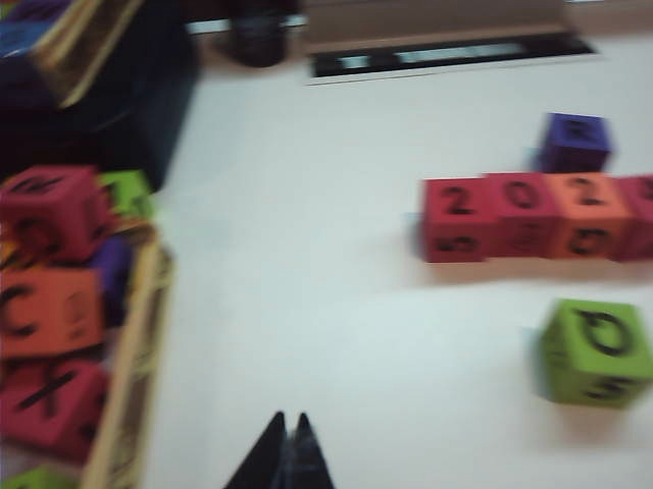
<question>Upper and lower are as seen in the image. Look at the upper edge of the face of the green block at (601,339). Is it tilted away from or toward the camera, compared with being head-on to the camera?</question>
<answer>away from the camera</answer>
